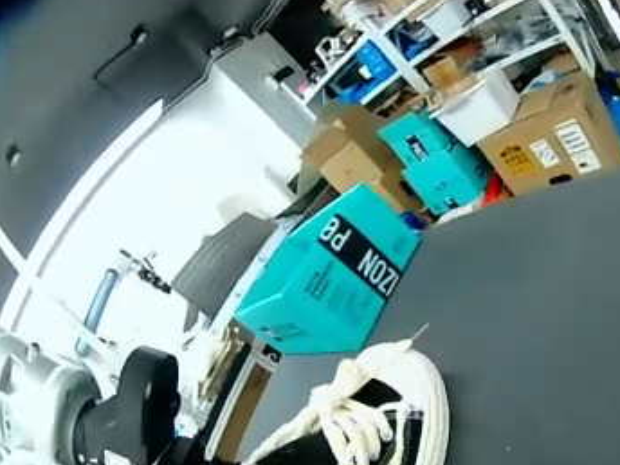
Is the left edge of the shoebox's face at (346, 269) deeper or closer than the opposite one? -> Closer.
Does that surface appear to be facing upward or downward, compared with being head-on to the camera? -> Up.
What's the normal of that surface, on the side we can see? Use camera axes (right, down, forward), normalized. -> x=0.40, y=-0.25, z=-0.88
